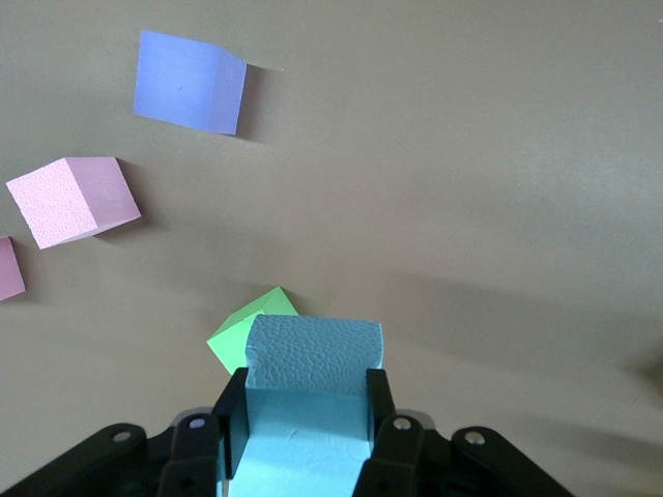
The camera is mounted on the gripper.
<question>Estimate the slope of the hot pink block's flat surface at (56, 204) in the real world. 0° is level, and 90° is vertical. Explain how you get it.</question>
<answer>Normal (right, down, forward): (-0.13, 0.24, -0.96)
Up: (-0.13, 0.24, -0.96)
Result: 0 degrees</answer>
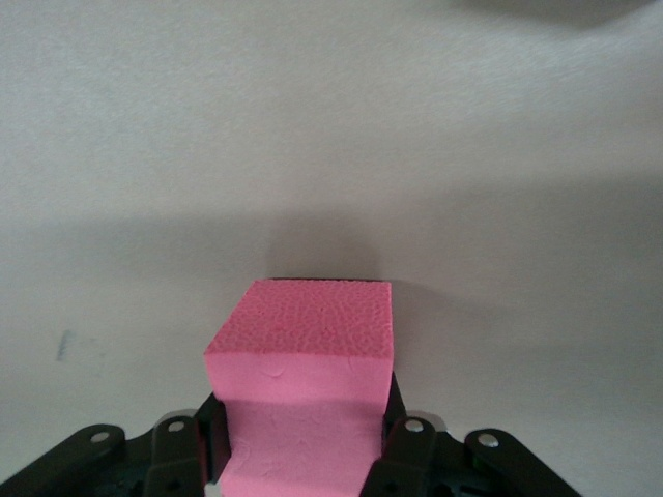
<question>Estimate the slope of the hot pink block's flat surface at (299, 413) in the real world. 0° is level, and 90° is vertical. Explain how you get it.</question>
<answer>Normal (right, down, forward): (-0.10, 0.35, -0.93)
Up: (-0.11, 0.25, -0.96)
Result: 6 degrees</answer>
